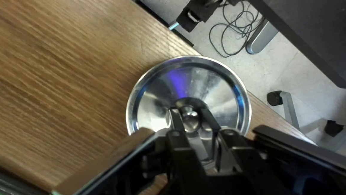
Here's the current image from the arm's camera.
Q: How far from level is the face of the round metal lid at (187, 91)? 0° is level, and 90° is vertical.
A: 5 deg.
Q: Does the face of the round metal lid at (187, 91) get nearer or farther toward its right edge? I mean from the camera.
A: Farther.
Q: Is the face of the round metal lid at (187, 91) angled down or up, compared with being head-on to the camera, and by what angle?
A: Down by 10 deg.
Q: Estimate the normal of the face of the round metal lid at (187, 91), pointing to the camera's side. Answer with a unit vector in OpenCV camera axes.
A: [0.16, 0.20, -0.97]
